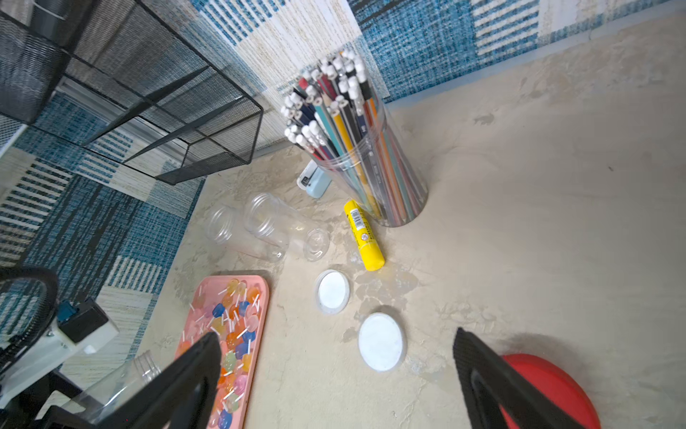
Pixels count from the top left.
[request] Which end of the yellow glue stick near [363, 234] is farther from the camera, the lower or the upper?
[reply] upper
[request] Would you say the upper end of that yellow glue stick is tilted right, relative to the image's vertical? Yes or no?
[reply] no
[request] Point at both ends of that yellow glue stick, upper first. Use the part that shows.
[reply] [349, 201] and [377, 269]
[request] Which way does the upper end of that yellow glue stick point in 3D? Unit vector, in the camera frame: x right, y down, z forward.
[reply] (-0.31, -0.77, 0.56)
